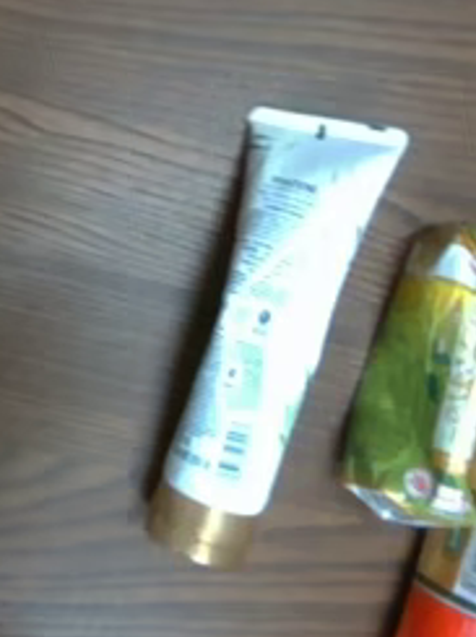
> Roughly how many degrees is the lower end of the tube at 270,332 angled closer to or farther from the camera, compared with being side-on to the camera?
3 degrees closer
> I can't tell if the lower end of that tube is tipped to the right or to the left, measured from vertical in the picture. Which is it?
Left
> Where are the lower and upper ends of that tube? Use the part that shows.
198,562 and 338,112
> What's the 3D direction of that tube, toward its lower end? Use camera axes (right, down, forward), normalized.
x=-0.31, y=0.95, z=-0.05
